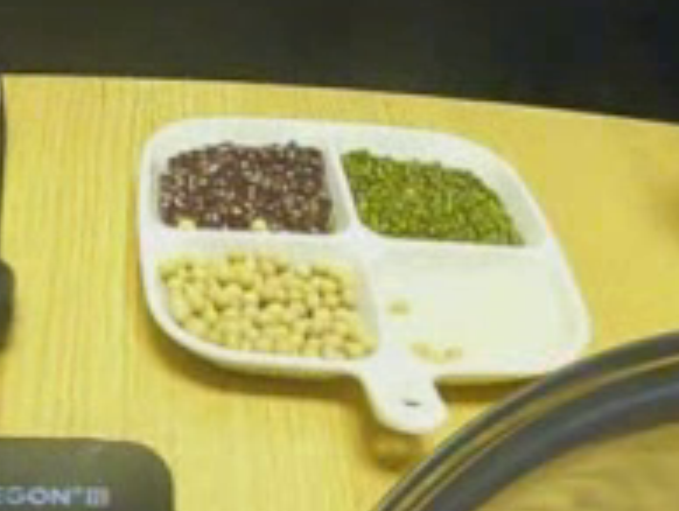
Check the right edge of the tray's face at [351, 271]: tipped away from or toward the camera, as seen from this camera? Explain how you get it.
Normal (right, down, forward): x=0.18, y=-0.79, z=-0.59
Result: away from the camera
